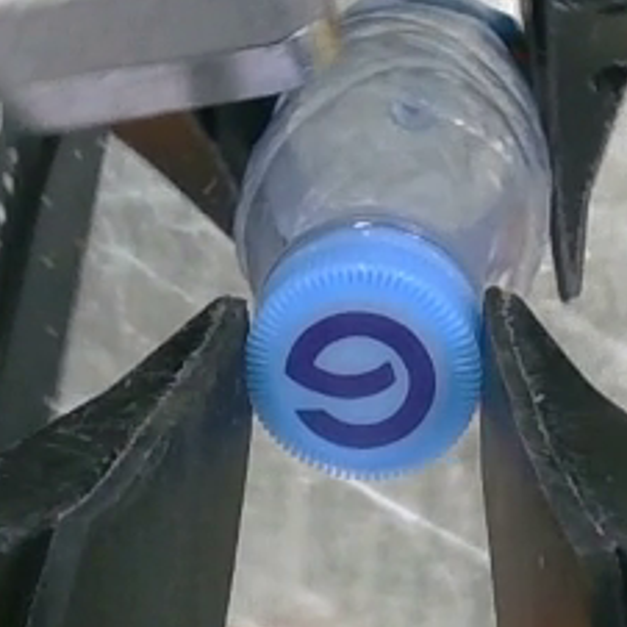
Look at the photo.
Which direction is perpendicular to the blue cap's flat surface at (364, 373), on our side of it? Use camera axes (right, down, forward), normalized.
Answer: [-0.11, 0.51, -0.85]
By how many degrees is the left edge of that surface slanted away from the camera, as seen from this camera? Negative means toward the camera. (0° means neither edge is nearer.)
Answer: 4
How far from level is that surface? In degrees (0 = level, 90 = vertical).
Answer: 29 degrees
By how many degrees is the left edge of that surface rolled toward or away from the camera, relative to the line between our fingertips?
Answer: 1 degree away from the camera
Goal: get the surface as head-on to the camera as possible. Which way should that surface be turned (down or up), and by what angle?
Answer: Turn it 34 degrees up
